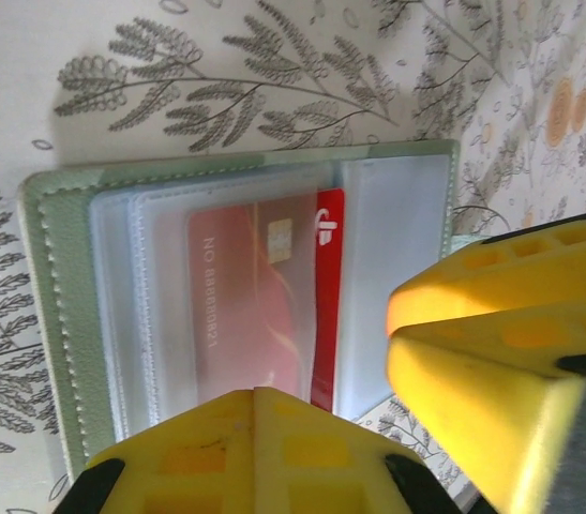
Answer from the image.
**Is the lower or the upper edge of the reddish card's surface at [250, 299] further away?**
lower

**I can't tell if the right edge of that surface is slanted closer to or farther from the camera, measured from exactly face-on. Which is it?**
farther

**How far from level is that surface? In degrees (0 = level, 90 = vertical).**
2 degrees

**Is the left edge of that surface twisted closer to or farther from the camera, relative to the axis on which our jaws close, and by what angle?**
40 degrees closer

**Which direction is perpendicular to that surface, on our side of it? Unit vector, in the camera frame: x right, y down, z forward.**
(0.71, 0.19, -0.67)

